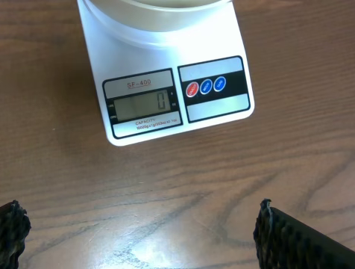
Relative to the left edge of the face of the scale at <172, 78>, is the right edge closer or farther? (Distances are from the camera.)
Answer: Farther
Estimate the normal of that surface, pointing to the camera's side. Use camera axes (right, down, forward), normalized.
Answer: (0.28, 0.00, -0.96)
